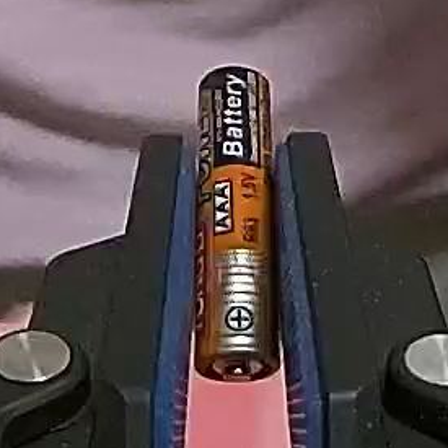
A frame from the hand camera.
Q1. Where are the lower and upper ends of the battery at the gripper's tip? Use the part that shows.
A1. (x=238, y=382) and (x=232, y=67)

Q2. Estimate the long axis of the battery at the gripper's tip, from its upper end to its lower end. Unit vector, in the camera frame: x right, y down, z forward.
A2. (0.01, 0.79, -0.61)

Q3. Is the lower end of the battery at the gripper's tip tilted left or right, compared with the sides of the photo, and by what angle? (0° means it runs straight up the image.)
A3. Right by 1 degree

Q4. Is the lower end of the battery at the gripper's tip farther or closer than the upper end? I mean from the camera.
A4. Closer

